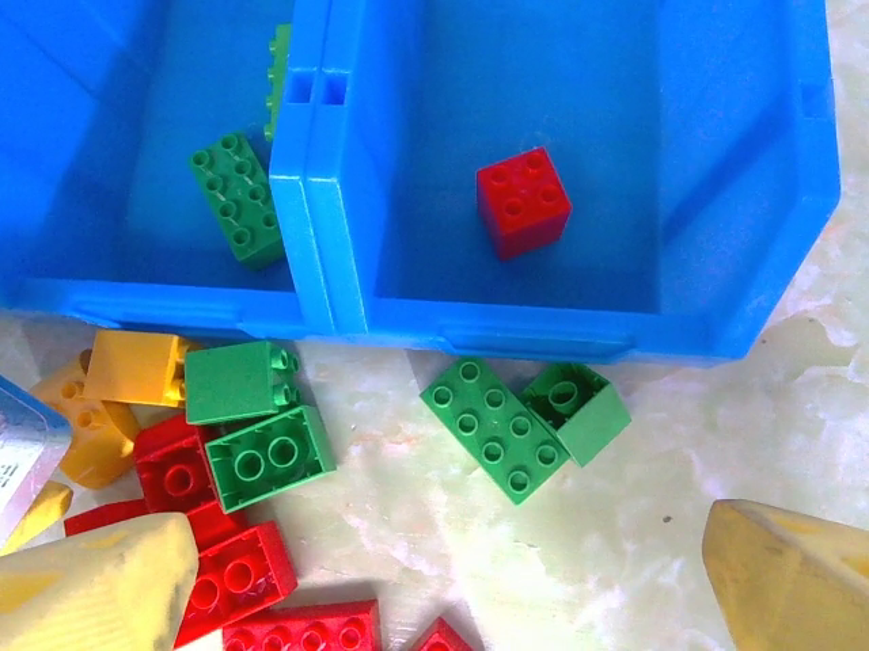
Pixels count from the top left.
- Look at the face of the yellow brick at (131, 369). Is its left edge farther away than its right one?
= Yes.
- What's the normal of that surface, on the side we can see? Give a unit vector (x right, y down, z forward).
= [-0.08, -0.21, -0.97]
